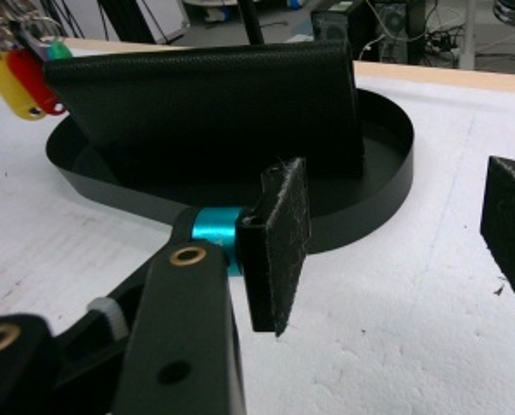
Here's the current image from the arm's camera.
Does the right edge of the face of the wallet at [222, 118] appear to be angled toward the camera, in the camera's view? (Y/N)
Y

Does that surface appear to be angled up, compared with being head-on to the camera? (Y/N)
N

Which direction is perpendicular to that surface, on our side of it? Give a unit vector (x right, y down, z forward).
x=-0.24, y=0.71, z=-0.67

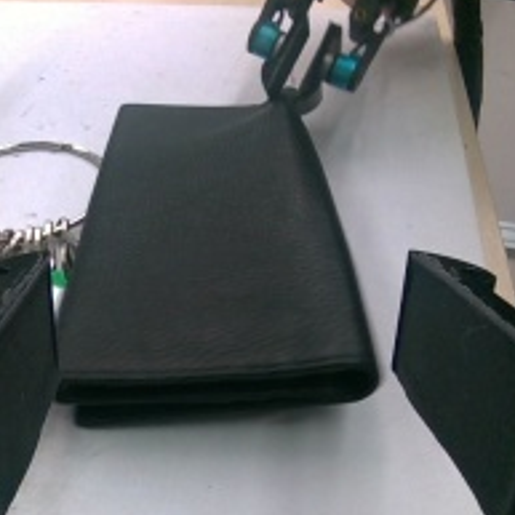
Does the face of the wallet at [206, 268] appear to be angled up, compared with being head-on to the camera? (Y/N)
Y

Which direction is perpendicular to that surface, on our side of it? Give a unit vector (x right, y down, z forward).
x=-0.02, y=-0.76, z=-0.65

